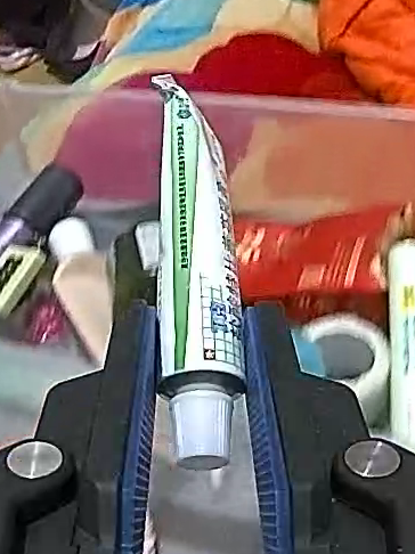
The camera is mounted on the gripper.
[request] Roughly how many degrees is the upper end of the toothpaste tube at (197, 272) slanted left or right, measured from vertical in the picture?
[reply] 4° left
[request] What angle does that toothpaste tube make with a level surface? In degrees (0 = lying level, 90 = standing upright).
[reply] 10°
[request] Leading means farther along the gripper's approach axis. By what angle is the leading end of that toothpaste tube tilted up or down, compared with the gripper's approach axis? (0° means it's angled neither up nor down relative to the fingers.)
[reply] 29° up
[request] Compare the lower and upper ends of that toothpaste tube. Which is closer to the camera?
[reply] the lower end
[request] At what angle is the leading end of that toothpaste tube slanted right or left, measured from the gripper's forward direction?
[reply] 3° left
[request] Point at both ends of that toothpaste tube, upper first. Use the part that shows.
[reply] (184, 74) and (211, 469)
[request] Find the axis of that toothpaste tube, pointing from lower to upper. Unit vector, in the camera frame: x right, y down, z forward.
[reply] x=-0.06, y=-0.81, z=0.59
